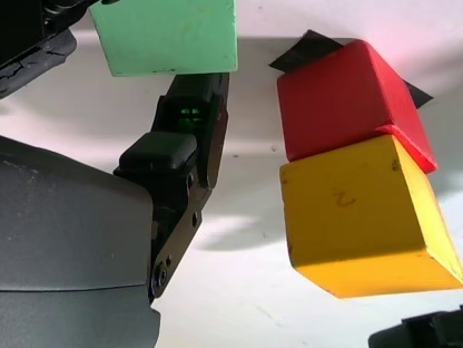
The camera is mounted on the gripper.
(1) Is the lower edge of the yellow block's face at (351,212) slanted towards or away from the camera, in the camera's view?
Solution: towards
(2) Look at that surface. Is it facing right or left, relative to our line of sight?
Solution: left
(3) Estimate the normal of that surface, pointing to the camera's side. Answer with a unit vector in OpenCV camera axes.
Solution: x=-0.54, y=-0.36, z=-0.76
